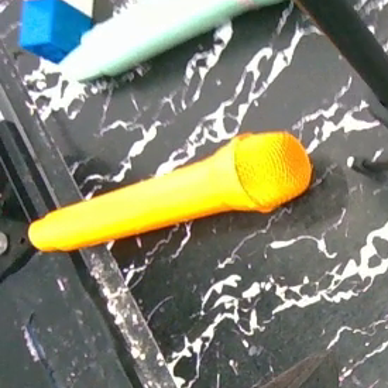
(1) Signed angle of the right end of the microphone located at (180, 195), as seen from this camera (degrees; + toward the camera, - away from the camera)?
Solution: 46
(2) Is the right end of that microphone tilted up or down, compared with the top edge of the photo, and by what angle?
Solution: up by 17 deg
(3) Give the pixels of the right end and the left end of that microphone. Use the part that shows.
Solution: (307, 156) and (31, 241)
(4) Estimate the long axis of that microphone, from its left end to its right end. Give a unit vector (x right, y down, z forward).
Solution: (0.70, -0.25, -0.67)
